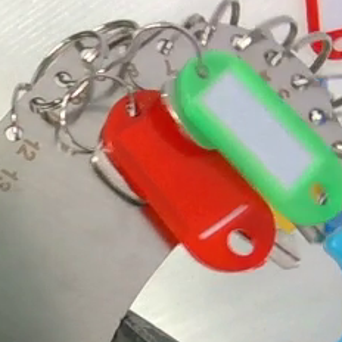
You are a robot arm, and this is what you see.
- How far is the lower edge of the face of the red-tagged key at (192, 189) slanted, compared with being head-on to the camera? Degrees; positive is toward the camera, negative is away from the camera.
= 14
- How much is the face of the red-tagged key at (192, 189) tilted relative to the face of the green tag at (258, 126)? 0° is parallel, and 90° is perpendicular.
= 7 degrees
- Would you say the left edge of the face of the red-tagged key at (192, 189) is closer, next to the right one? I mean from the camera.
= yes
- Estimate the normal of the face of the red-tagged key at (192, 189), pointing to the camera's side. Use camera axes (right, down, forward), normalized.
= [0.19, -0.27, -0.94]
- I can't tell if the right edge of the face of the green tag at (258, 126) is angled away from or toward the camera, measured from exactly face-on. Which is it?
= away from the camera
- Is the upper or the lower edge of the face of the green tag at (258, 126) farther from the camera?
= the upper edge
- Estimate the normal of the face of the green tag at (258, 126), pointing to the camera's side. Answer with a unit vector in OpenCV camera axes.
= [0.29, -0.33, -0.90]
